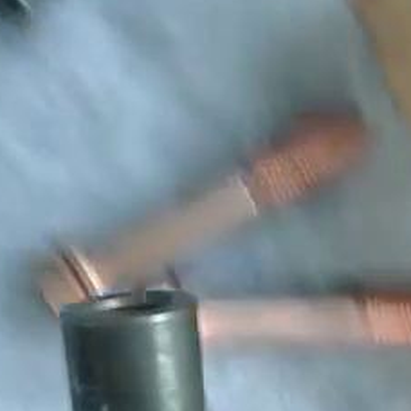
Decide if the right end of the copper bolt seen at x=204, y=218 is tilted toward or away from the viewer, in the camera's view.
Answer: Away from the viewer
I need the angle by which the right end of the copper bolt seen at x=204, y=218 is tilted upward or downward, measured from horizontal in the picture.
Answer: Upward by 29 degrees
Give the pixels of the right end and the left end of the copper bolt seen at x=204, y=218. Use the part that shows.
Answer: x=364, y=128 and x=48, y=304
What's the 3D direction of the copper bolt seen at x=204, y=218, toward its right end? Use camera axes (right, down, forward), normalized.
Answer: x=0.83, y=-0.45, z=0.33
